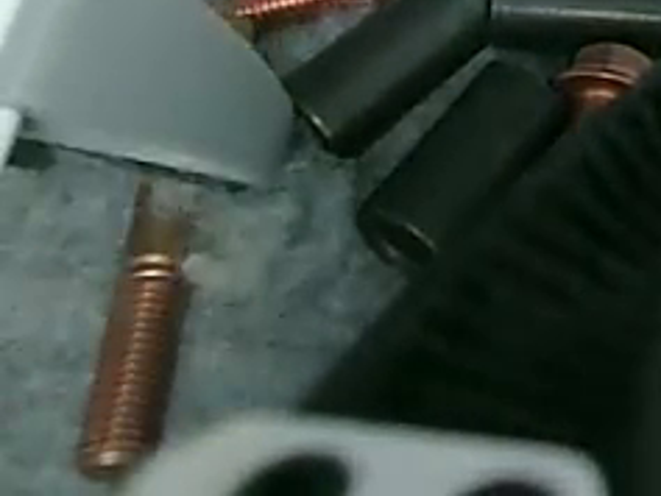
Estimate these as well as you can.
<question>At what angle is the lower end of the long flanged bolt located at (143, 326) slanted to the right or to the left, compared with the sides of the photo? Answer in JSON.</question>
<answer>{"direction": "left", "degrees": 11}</answer>
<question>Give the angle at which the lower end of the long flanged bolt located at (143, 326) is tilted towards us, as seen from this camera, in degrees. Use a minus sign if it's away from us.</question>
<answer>21</answer>
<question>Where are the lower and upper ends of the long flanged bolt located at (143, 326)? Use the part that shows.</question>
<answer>(116, 477) and (170, 183)</answer>
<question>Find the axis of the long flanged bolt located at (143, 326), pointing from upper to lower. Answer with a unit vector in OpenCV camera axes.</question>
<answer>[-0.05, 0.92, -0.40]</answer>
